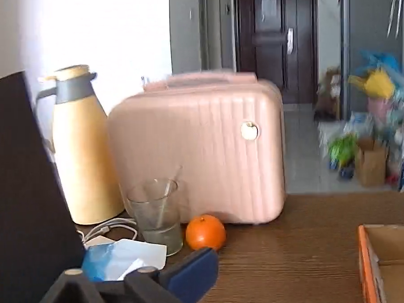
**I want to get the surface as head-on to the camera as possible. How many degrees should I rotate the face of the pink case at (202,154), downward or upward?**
Turn it up by 21°

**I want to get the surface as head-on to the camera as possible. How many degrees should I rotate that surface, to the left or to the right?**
Turn it right by 14°

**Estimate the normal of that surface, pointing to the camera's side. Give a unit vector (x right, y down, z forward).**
x=-0.23, y=0.33, z=-0.91

